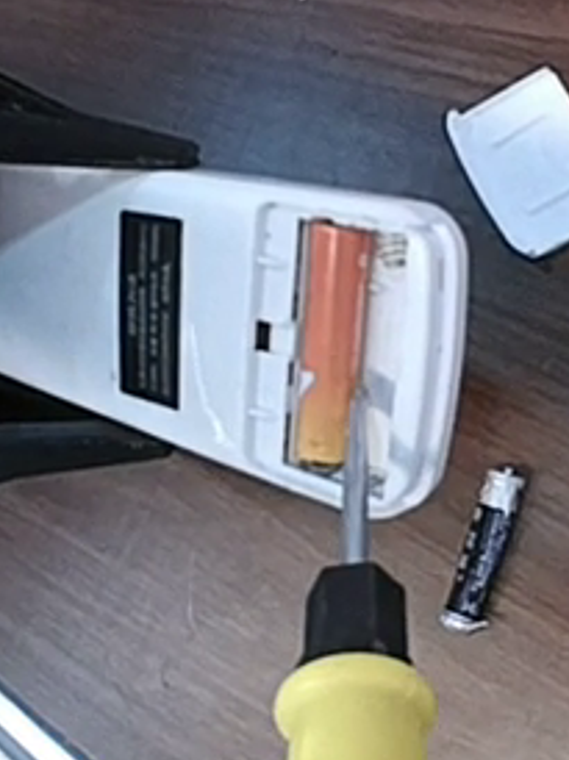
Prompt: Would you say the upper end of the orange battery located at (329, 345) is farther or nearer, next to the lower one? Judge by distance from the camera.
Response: Nearer

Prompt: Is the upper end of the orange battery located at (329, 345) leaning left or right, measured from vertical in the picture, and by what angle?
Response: Right by 5 deg

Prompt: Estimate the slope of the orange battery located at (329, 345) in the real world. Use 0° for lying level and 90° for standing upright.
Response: 24 deg

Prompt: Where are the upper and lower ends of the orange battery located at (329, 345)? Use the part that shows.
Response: (341, 222) and (318, 468)

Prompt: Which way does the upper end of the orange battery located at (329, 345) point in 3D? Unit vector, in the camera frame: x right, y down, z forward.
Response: [0.08, -0.95, -0.30]

